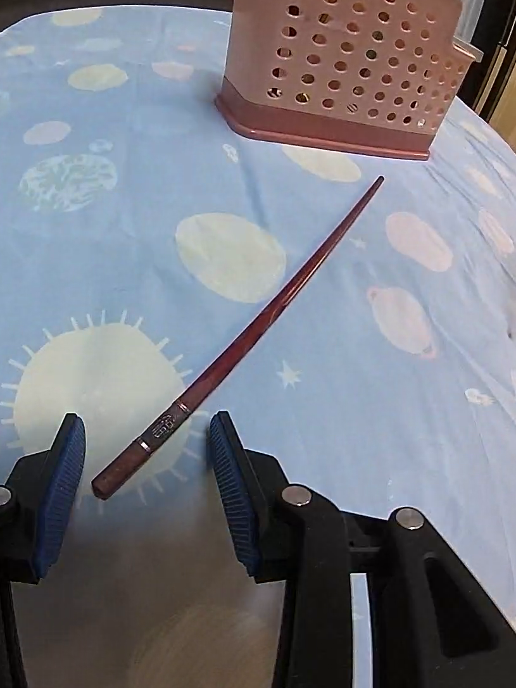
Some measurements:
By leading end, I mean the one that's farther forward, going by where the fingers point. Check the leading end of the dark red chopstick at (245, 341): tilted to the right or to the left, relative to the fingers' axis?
right
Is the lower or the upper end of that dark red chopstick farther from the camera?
upper
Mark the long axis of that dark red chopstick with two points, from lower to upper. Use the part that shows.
(93, 494) and (382, 177)
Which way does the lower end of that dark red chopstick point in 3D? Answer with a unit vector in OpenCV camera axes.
[-0.56, 0.63, -0.54]
